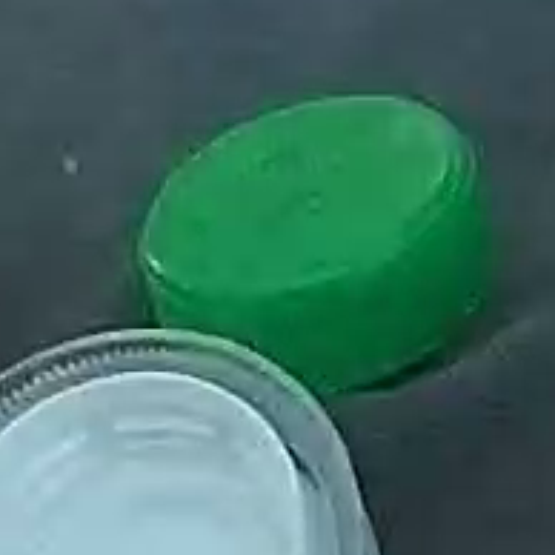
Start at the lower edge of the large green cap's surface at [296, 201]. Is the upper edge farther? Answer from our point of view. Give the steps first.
Normal (right, down, forward): (-0.28, -0.70, -0.66)
Result: yes
